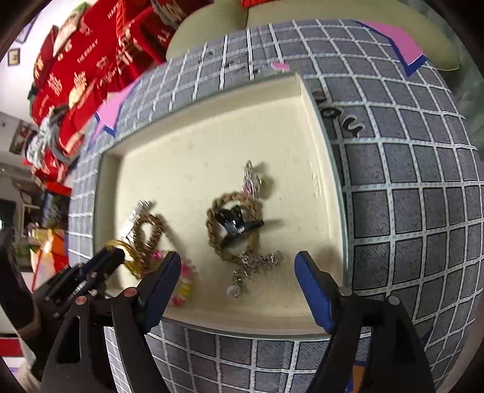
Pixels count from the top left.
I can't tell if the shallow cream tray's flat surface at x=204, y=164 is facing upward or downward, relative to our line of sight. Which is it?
up
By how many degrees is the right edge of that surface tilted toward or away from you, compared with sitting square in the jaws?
21° toward
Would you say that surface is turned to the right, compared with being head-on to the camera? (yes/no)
no
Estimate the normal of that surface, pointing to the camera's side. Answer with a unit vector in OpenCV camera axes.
[-0.34, -0.19, -0.92]
